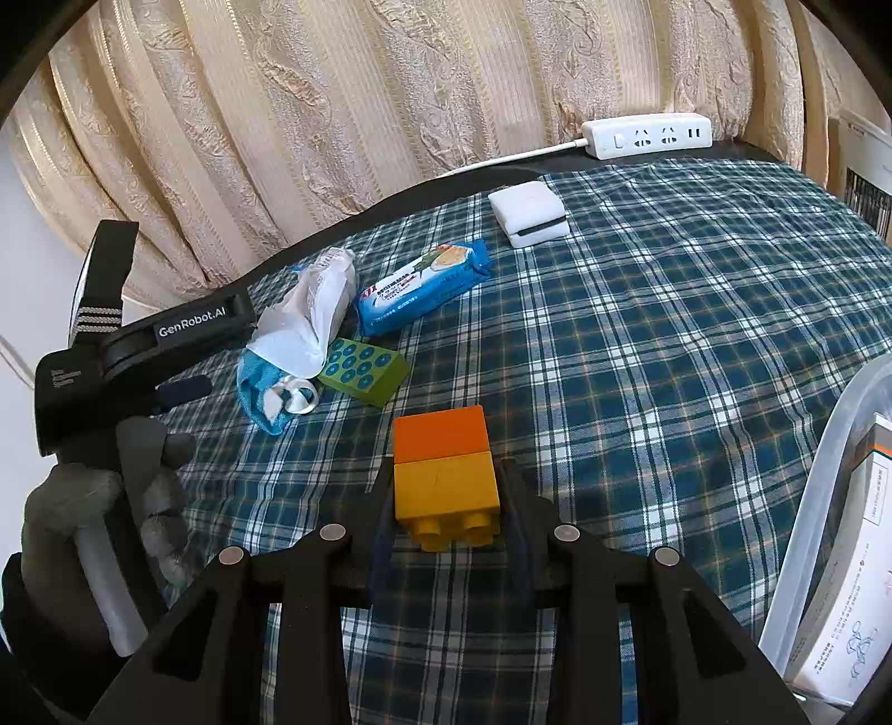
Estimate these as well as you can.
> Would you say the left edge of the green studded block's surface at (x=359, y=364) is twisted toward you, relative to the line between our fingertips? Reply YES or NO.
NO
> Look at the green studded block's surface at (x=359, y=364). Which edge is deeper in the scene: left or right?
left
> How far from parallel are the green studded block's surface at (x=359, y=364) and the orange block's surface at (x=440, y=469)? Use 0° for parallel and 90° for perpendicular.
11 degrees
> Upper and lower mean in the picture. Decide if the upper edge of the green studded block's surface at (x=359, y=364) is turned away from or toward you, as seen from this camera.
away
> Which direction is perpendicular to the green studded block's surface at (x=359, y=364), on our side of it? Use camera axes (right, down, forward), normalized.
x=-0.34, y=-0.59, z=-0.73
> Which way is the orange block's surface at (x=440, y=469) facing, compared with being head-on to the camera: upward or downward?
up
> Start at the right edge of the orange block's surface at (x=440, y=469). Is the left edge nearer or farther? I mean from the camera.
farther
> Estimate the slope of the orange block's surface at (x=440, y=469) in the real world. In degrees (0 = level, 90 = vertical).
12 degrees
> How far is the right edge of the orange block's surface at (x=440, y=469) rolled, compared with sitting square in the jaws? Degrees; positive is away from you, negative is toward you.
-9
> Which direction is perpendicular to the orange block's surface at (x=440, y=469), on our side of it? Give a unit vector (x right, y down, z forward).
x=-0.16, y=-0.66, z=-0.74
